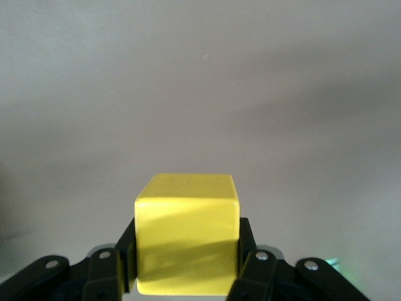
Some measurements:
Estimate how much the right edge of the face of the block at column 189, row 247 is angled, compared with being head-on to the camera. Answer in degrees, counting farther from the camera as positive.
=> -6
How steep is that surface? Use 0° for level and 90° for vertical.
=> 19 degrees
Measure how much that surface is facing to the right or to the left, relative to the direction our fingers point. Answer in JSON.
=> {"direction": "left", "degrees": 2}
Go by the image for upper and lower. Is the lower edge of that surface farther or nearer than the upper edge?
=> farther
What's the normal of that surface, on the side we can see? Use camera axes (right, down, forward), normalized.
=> (-0.06, 0.11, -0.99)
